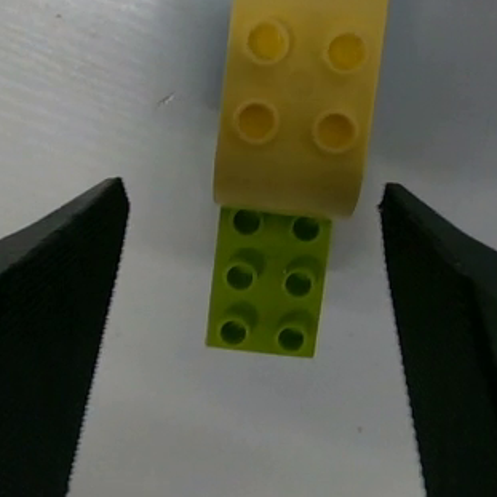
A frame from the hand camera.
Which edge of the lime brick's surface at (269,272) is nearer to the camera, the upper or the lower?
Upper
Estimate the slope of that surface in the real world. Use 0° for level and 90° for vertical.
10°
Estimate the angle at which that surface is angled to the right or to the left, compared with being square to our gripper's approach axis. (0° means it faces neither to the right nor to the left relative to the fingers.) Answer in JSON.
{"direction": "none", "degrees": 0}
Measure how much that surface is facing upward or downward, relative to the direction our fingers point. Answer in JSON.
{"direction": "up", "degrees": 32}
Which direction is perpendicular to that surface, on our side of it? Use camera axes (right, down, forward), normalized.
[-0.06, 0.51, -0.86]
